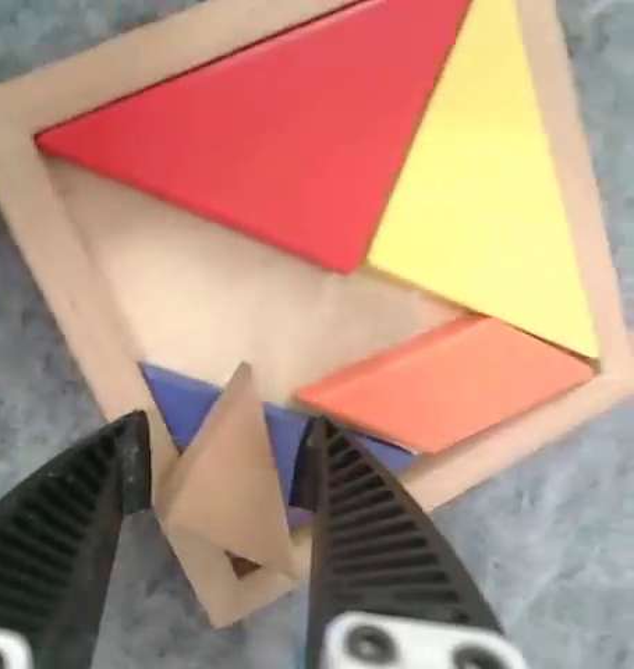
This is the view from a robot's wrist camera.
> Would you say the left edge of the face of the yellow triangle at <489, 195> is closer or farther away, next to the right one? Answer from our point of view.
Closer.
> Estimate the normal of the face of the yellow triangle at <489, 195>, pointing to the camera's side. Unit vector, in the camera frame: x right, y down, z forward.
[0.43, 0.17, -0.89]
